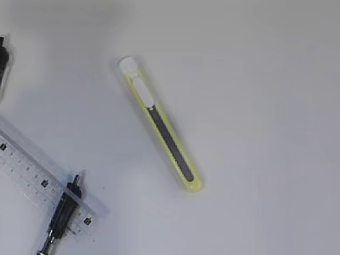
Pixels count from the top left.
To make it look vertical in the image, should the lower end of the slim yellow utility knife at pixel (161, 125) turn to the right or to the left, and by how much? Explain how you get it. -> Ends: lower (198, 190); upper (123, 57)
Result: Turn it 30 degrees left
